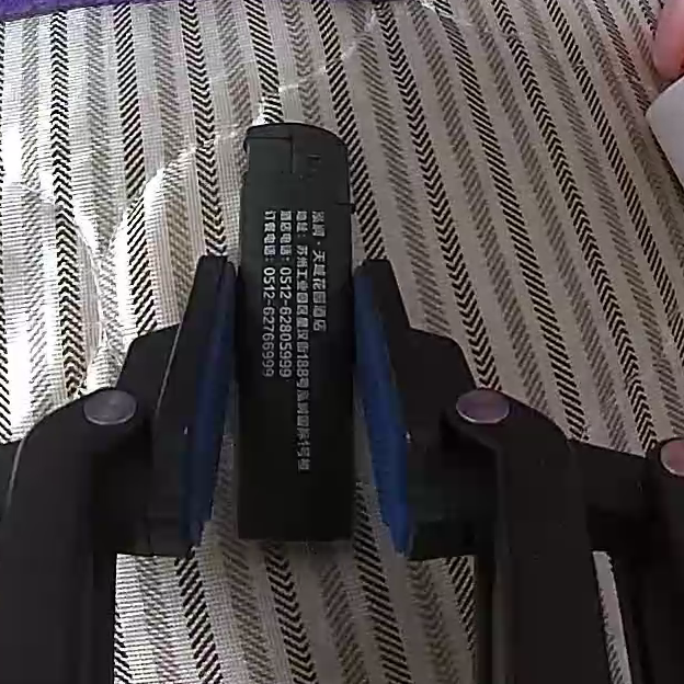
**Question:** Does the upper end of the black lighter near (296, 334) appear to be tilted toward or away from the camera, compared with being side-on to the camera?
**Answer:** away from the camera

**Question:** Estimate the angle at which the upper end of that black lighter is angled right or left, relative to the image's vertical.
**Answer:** 1 degree right

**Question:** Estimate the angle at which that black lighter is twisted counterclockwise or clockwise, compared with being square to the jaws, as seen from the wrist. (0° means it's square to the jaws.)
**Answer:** 1 degree clockwise

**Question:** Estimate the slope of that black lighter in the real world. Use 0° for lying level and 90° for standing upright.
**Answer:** 3 degrees

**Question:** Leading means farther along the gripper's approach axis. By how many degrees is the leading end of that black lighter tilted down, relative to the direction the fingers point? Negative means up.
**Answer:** -47

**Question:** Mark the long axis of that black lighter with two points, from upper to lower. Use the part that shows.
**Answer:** (298, 122) and (294, 543)

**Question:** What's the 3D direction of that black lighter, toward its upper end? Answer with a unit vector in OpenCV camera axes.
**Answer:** x=-0.01, y=-0.99, z=0.13

